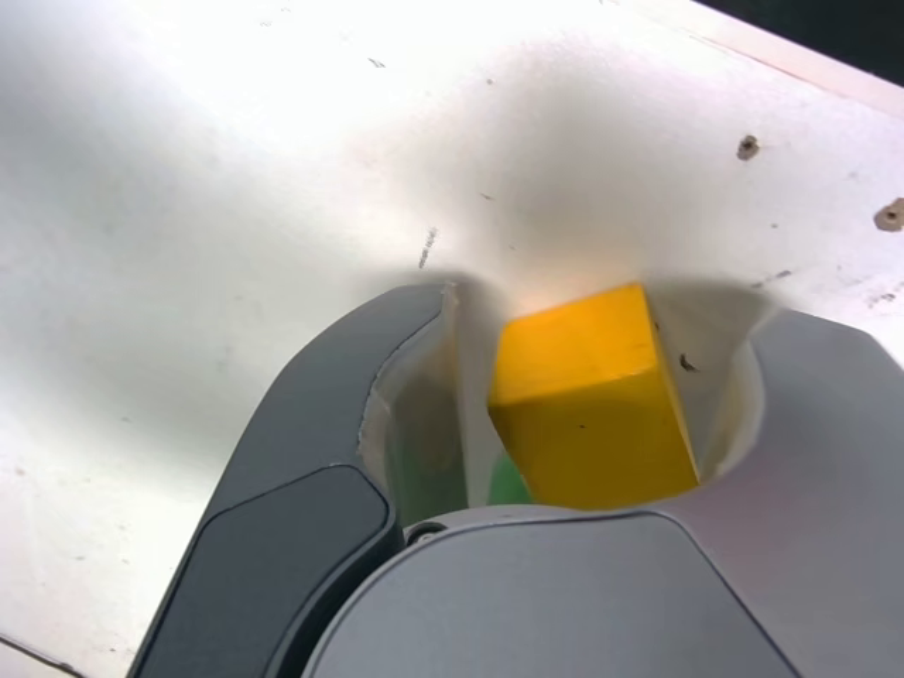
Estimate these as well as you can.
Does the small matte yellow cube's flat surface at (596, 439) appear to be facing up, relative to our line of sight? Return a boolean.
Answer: false
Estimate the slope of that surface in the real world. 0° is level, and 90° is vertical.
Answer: 6 degrees
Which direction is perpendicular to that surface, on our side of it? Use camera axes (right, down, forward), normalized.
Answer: [-0.21, 0.45, -0.87]
